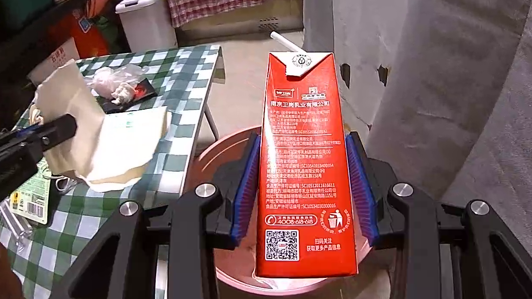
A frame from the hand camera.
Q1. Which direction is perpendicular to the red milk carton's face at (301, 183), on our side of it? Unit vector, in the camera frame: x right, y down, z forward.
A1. x=-0.07, y=-0.46, z=-0.88

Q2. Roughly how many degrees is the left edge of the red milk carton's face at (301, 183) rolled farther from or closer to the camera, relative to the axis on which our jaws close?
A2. 2 degrees closer to the camera

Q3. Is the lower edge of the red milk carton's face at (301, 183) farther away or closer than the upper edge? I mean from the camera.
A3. closer

